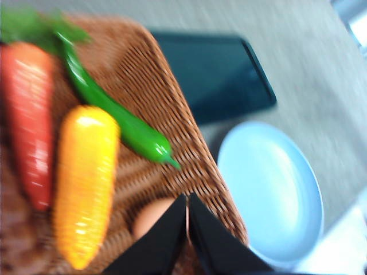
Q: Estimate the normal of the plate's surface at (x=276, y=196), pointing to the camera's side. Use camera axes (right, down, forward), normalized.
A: [0.47, -0.37, -0.80]
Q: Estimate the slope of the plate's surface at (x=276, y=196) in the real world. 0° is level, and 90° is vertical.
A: 1°.
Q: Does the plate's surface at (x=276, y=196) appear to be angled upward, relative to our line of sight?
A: Yep.
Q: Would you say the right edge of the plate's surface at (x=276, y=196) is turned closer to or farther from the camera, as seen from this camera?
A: Farther.
